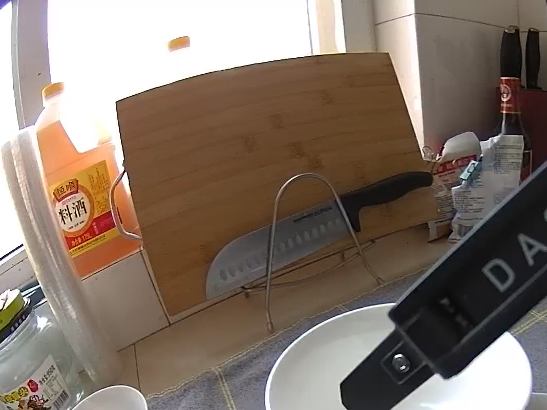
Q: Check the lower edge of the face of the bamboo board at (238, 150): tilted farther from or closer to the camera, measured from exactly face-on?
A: closer
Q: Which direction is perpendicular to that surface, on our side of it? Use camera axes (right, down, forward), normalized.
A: (0.22, -0.20, -0.95)
